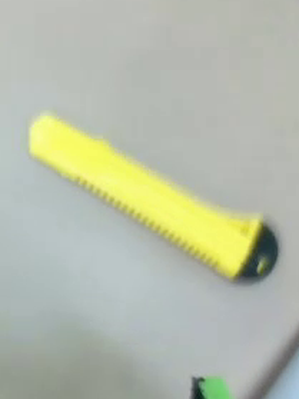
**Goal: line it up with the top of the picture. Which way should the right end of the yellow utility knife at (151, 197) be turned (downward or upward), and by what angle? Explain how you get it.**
Ends: right (271, 271); left (28, 129)
Result: Turn it upward by 30°.

